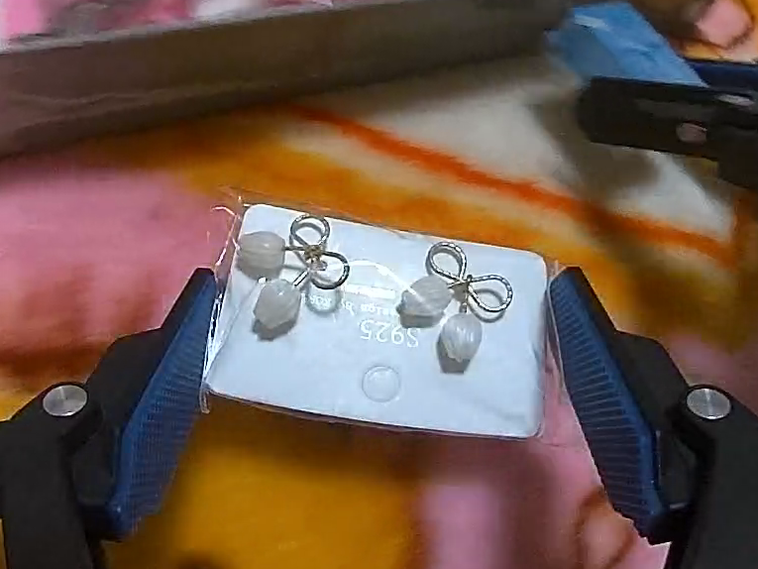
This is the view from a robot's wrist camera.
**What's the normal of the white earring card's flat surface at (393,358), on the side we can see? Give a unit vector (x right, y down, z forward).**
(0.13, -0.30, -0.95)

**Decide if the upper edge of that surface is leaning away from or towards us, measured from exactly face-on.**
away

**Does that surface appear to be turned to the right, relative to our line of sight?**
yep

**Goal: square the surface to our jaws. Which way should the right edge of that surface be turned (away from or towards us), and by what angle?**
turn it towards us by 7 deg

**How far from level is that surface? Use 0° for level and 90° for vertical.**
6 deg

